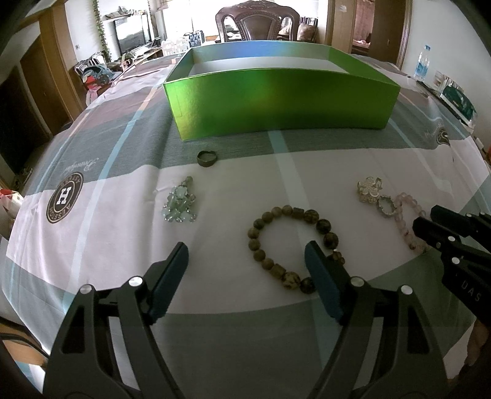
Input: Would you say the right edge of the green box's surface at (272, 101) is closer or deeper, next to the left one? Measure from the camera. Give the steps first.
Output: Normal (right, down, forward): (0.12, 0.82, -0.55)
Result: Deeper.
